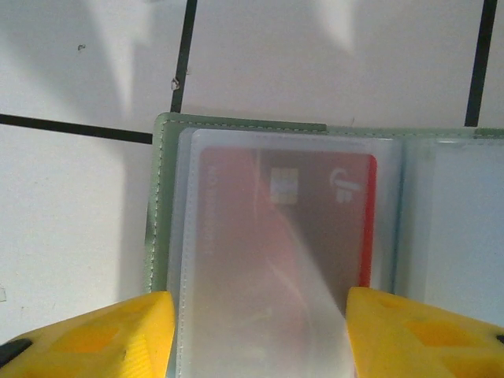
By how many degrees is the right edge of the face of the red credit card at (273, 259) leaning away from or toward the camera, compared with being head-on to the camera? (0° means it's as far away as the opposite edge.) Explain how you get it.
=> Normal (right, down, forward): x=-0.11, y=0.00, z=-0.99
Result: 3° toward
